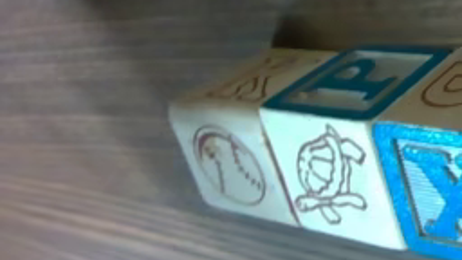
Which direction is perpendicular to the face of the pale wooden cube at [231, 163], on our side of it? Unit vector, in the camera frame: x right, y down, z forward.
x=-0.72, y=0.49, z=-0.49
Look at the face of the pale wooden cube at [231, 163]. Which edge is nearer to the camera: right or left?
right
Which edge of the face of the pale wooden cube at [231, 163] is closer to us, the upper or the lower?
upper
